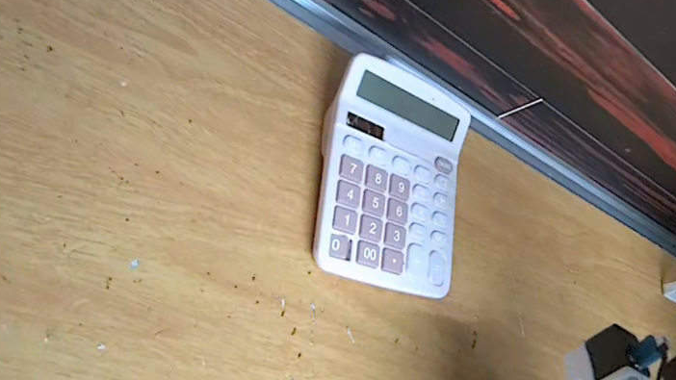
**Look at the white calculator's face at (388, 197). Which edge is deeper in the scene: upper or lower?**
The upper edge.

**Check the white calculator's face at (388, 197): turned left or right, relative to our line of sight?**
Right.

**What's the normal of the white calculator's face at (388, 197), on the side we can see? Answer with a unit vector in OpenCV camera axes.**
(0.58, -0.17, -0.79)

